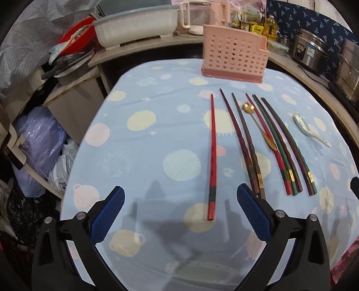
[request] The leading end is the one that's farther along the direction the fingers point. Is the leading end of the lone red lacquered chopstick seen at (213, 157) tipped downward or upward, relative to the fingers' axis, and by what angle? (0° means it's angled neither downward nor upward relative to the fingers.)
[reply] Up by 37 degrees.
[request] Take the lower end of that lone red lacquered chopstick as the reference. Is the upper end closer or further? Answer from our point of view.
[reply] Further.
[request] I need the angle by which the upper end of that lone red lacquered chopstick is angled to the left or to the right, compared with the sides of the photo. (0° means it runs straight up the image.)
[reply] 0 degrees.
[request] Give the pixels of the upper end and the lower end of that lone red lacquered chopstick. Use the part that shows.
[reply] (211, 93) and (210, 221)
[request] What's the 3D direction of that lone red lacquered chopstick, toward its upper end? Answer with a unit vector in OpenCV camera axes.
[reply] [0.14, -0.79, 0.60]
